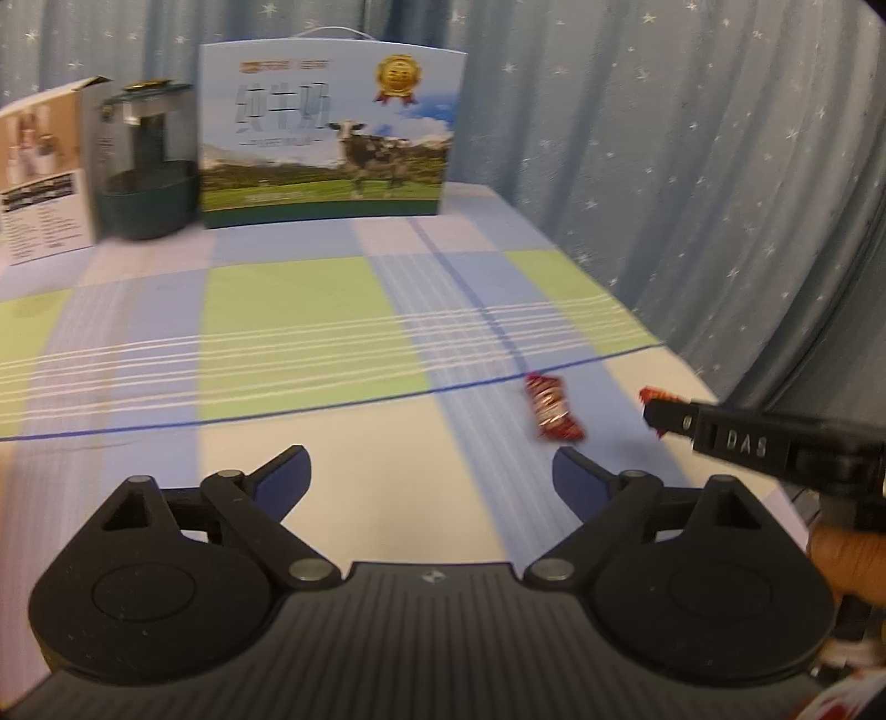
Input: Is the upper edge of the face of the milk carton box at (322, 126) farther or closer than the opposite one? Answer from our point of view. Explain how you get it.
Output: Normal (right, down, forward): [0.37, 0.63, -0.68]
Result: Closer.
